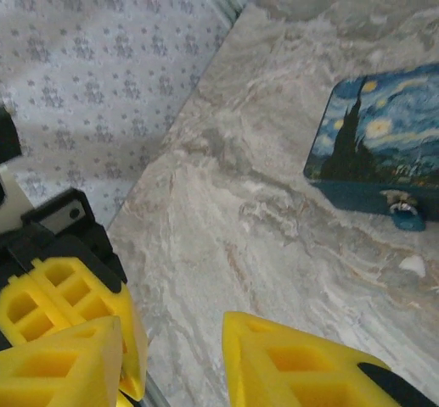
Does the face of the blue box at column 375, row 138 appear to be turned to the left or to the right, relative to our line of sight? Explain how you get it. Normal (right, down, forward): (-0.60, -0.41, -0.69)
Result: Left
